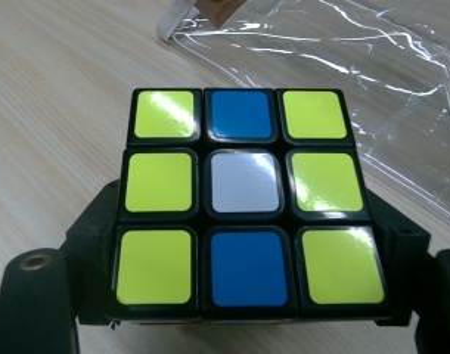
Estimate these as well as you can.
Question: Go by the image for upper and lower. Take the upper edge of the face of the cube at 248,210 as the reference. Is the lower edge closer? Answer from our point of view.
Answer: Yep.

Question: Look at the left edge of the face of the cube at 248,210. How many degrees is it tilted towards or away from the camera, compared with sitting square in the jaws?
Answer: Away by 3°.

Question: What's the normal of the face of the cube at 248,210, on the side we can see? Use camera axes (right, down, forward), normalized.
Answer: [0.01, -0.40, -0.92]

